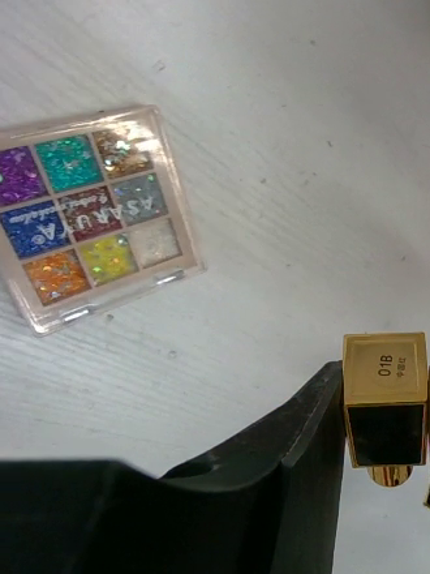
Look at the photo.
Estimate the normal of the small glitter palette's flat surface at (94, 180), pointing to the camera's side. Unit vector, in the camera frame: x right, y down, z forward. x=0.47, y=0.29, z=-0.83
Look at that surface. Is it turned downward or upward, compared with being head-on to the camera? Down
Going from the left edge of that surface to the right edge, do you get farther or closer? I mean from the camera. Farther
